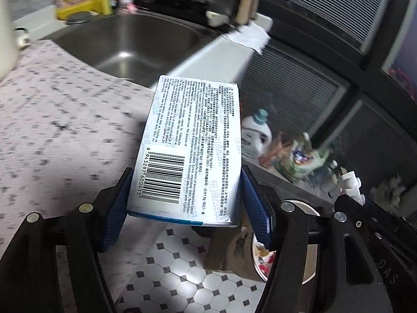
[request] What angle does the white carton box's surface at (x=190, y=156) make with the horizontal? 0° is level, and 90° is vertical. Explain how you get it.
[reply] Normal (right, down, forward): (0.17, -0.37, -0.91)
Up: (0.24, -0.51, -0.83)
Result: 10 degrees
